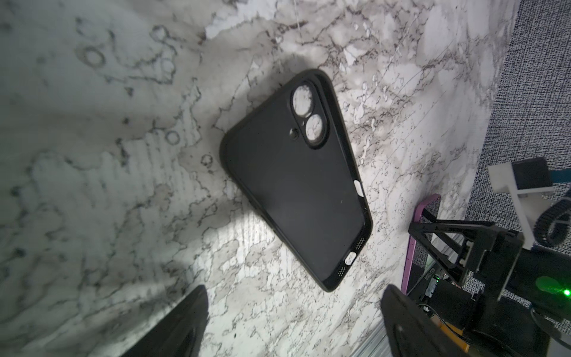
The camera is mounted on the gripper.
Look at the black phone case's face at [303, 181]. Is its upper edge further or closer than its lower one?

closer

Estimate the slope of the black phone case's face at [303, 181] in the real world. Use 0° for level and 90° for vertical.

0°

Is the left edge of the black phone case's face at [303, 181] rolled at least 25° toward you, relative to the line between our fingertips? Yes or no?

yes

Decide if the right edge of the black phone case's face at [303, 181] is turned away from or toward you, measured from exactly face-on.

away from me

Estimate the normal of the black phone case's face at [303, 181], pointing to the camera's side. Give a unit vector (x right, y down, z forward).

(0.59, 0.20, -0.78)

